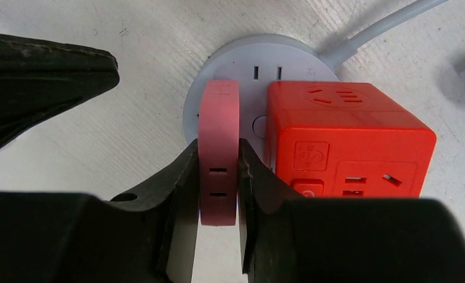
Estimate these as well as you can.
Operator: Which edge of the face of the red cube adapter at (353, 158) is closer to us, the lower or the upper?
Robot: upper
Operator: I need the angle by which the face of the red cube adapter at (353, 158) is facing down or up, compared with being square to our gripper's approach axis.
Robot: 28° up
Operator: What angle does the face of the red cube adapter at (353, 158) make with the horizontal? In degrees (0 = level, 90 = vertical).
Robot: 1°
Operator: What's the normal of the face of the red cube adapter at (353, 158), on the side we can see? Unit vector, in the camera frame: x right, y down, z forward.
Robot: x=-0.07, y=0.47, z=-0.88
